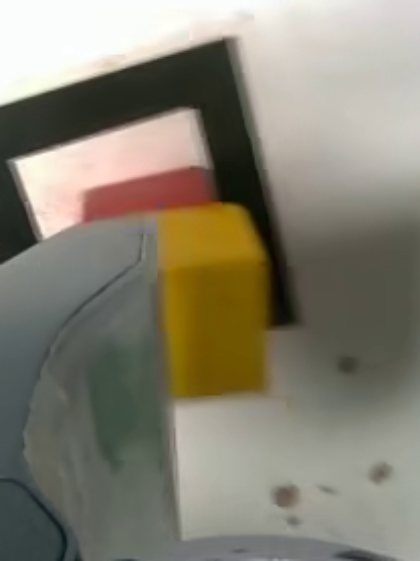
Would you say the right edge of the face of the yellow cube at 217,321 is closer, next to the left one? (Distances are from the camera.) No
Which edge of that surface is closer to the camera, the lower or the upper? The upper edge
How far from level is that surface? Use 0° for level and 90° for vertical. 3 deg
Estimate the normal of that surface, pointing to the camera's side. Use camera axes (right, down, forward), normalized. (0.12, 0.37, -0.92)
